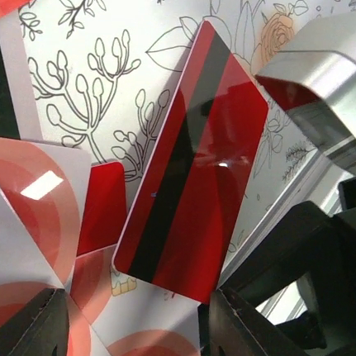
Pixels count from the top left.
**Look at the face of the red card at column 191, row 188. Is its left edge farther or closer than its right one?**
Closer

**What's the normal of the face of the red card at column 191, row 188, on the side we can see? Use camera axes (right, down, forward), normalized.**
(0.67, 0.14, -0.73)

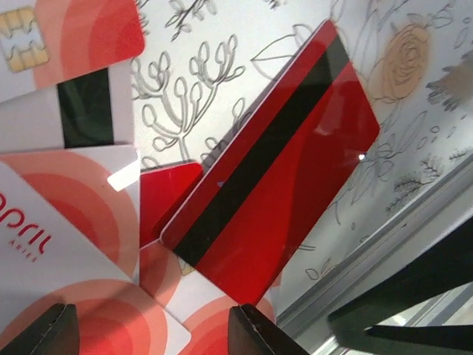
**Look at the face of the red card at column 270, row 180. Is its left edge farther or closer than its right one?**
Closer

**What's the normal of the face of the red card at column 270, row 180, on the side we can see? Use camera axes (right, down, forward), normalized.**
(0.63, 0.26, -0.73)

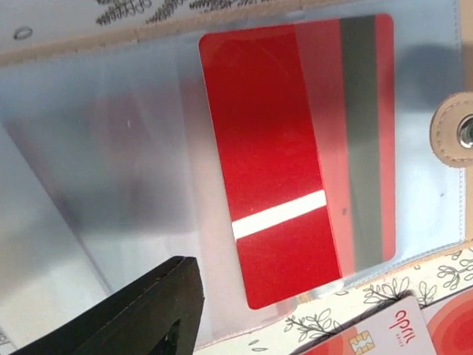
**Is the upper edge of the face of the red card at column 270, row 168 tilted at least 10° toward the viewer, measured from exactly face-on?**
Yes

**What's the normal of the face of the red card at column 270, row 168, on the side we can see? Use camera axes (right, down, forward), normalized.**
(0.07, 0.41, -0.91)

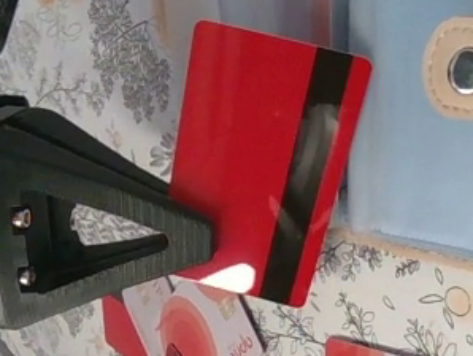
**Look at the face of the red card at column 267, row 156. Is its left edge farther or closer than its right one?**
Farther

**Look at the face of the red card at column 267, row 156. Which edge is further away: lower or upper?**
Lower

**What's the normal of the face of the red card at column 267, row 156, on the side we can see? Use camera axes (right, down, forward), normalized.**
(-0.31, 0.28, -0.91)

